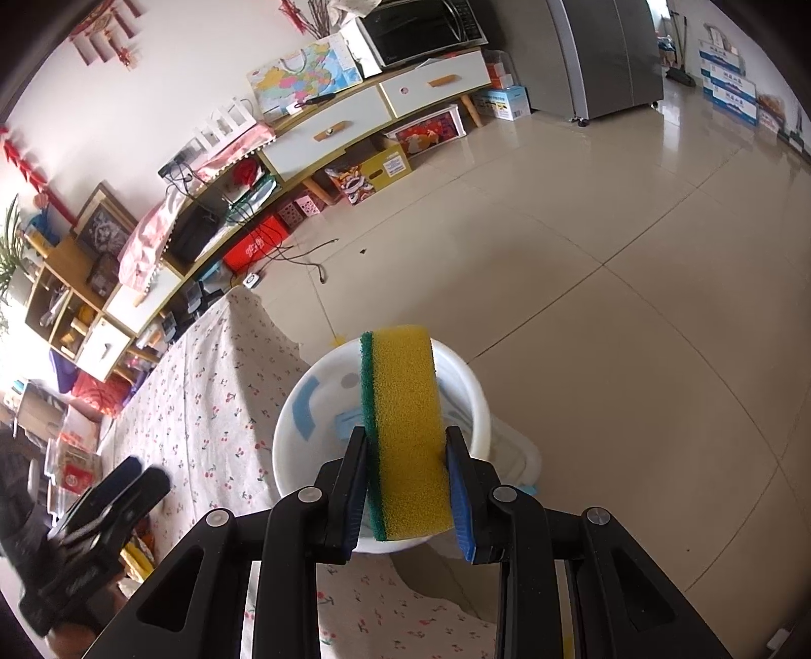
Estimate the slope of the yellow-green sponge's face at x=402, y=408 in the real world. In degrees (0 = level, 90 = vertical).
22°
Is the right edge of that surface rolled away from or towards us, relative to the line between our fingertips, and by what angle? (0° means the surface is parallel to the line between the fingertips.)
0°
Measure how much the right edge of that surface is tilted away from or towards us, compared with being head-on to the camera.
0°
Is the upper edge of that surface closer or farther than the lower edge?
farther
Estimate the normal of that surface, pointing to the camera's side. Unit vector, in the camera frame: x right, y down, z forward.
x=0.00, y=-0.56, z=-0.83
